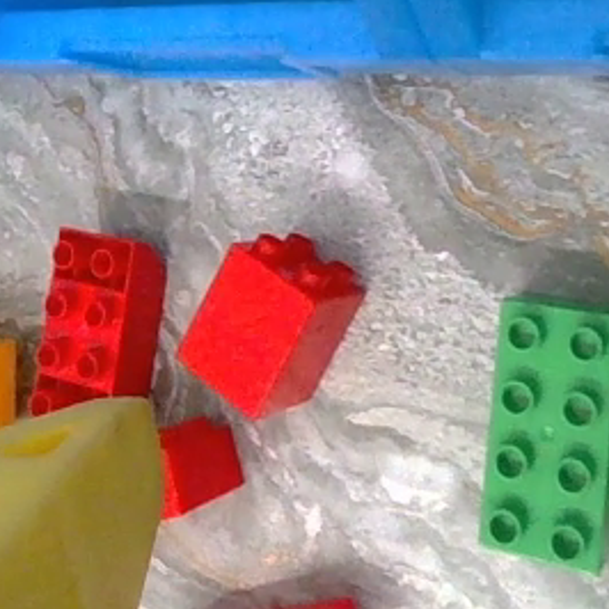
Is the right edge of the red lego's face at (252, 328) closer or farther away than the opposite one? Closer.
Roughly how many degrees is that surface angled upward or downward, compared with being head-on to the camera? 7° down.
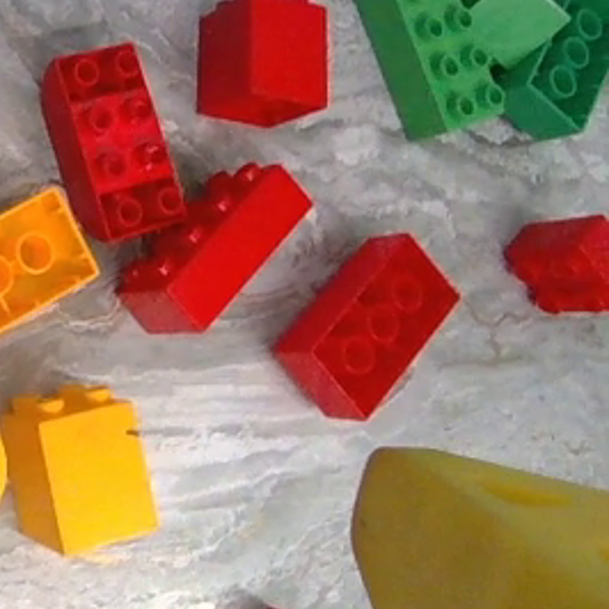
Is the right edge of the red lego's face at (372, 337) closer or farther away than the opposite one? Farther away.
